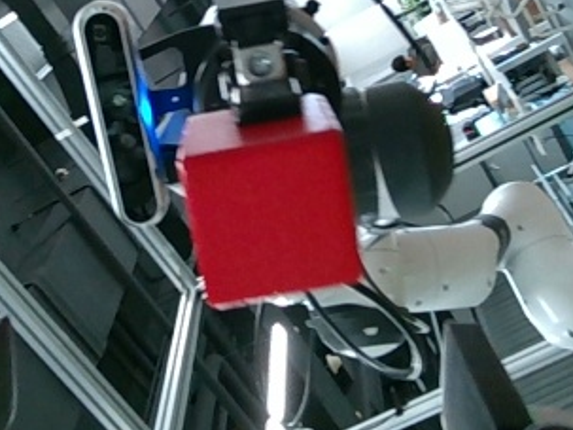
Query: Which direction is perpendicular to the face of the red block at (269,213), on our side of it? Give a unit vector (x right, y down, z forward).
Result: x=0.04, y=0.23, z=-0.97
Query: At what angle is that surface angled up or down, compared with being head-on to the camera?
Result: 13 degrees down
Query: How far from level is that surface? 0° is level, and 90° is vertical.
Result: 79 degrees
